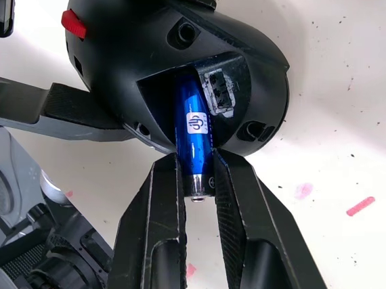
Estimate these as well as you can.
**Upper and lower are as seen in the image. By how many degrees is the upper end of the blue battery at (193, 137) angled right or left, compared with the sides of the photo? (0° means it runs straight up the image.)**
5° left

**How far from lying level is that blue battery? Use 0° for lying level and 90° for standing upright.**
22°

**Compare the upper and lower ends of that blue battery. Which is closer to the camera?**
The lower end

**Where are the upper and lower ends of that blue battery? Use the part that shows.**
(187, 72) and (199, 200)

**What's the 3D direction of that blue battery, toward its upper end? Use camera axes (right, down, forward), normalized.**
(-0.09, -0.99, 0.14)

